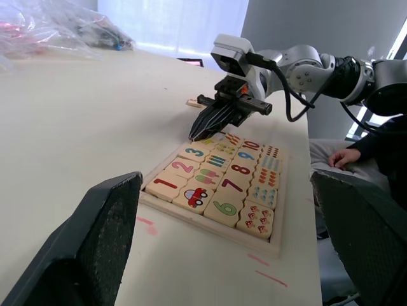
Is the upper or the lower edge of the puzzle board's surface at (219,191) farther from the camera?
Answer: the upper edge
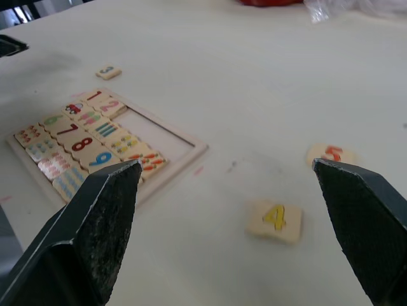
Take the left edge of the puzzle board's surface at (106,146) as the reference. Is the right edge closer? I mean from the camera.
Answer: yes
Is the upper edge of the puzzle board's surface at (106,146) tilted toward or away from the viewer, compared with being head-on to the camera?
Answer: away from the viewer
